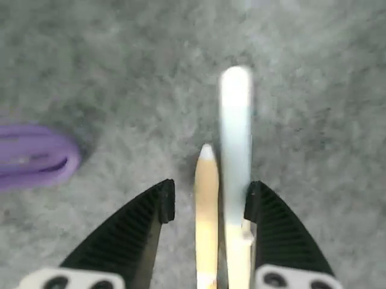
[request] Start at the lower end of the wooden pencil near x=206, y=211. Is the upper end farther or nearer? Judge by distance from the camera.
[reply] Nearer
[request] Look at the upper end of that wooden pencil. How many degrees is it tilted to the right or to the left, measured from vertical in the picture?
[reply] 0 degrees
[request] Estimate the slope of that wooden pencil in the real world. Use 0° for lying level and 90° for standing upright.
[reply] 0 degrees
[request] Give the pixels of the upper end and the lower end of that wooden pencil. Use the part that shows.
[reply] x=206, y=144 and x=206, y=288
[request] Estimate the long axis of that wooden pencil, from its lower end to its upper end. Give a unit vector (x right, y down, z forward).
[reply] (-0.01, -0.95, -0.32)
